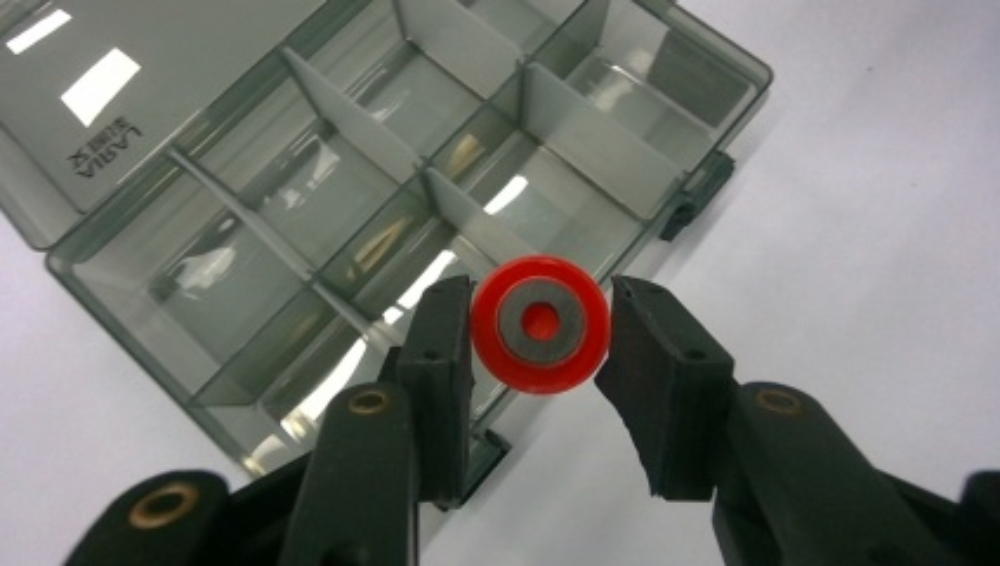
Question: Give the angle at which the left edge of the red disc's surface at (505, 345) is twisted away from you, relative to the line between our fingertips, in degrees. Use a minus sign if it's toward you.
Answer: 4

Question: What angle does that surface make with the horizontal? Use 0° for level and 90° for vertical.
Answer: 20°

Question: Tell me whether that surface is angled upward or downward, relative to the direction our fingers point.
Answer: up

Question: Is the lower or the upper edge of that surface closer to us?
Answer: upper

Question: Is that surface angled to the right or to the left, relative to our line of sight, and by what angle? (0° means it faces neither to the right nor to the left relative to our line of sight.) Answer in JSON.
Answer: {"direction": "left", "degrees": 4}

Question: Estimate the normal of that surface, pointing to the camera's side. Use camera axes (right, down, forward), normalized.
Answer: (-0.08, 0.13, -0.99)

